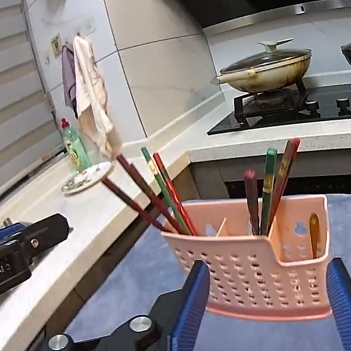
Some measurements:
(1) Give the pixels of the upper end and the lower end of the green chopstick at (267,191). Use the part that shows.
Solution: (272,147) and (263,235)
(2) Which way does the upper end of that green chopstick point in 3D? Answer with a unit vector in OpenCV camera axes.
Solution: [-0.16, -0.72, -0.67]
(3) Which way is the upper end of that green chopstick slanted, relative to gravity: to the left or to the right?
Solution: Right
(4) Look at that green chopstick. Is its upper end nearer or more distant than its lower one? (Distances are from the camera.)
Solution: Nearer
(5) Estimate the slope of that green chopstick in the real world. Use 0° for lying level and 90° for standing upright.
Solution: 67°
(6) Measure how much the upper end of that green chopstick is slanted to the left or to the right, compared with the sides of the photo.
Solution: 6° right
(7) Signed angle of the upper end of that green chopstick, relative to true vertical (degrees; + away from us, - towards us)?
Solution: -19
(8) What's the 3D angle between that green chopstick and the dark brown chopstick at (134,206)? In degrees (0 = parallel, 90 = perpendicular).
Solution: 32°
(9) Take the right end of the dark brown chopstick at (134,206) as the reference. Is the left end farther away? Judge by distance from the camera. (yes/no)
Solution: No
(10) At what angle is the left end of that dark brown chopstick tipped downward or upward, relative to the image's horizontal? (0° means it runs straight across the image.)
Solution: 40° up
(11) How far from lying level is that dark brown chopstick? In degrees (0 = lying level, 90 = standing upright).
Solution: 68°
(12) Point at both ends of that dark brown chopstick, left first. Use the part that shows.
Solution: (102,178) and (167,233)
